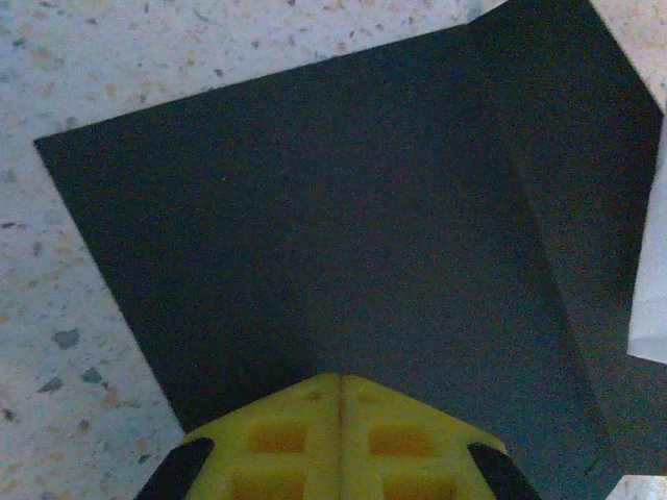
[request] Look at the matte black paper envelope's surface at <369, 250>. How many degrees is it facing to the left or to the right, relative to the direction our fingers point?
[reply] 31 degrees right
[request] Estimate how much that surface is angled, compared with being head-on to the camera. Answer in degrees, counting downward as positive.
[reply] -4
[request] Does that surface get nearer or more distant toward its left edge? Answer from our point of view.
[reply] Nearer
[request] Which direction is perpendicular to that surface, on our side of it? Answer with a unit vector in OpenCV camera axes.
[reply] (0.43, -0.06, -0.90)
